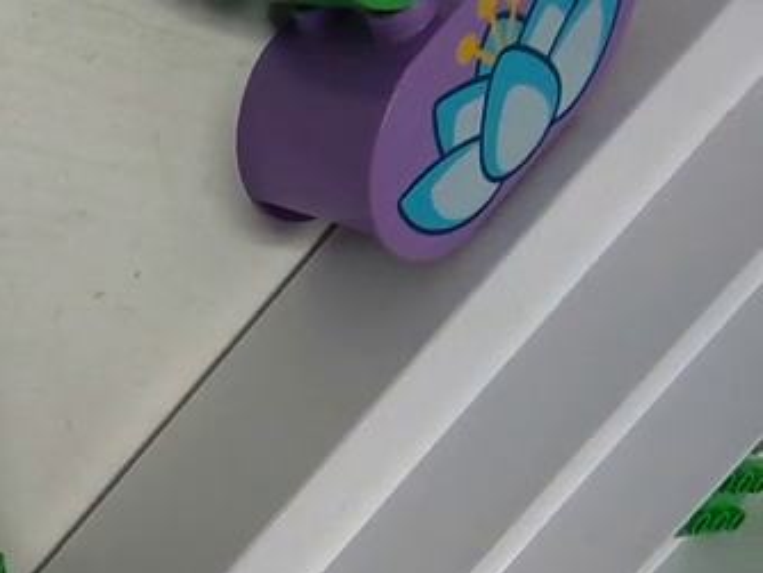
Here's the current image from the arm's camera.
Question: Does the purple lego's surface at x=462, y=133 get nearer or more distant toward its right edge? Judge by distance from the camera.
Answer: More distant

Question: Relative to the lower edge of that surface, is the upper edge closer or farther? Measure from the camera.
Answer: Closer

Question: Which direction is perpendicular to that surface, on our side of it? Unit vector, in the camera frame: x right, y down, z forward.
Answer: [0.74, 0.30, -0.60]

